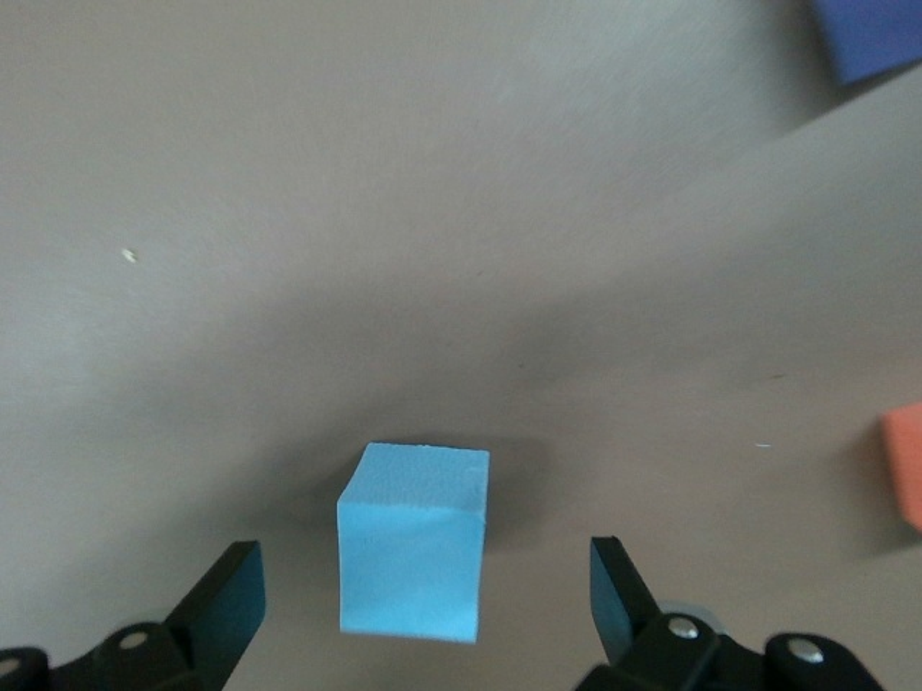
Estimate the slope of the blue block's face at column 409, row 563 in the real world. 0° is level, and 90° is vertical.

6°.

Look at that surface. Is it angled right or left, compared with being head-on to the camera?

Left.

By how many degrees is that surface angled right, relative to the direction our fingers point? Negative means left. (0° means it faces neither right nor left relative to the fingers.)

-5

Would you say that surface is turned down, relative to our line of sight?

Yes.

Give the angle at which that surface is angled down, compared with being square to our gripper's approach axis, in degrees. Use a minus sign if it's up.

3

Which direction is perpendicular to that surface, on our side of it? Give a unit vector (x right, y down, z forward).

x=-0.08, y=0.16, z=-0.98

